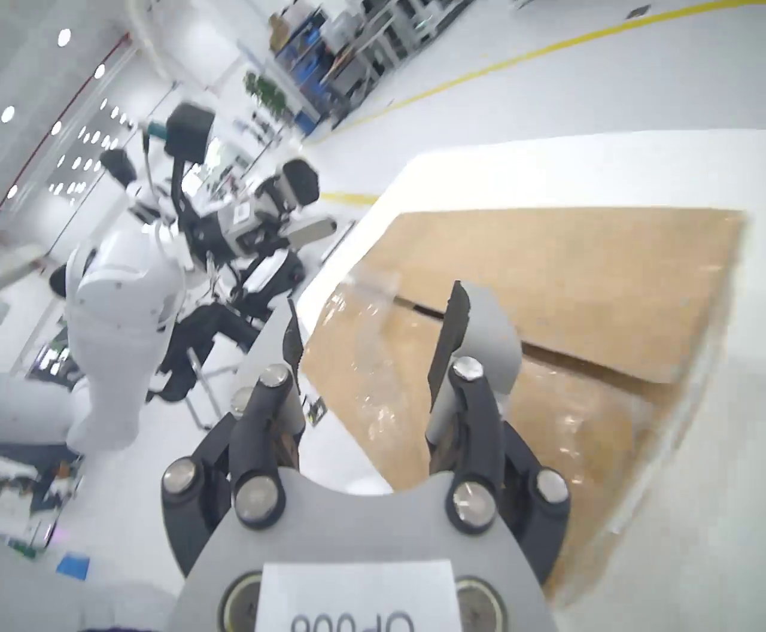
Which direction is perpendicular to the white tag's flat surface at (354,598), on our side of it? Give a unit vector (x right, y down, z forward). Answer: x=0.03, y=-0.78, z=-0.62
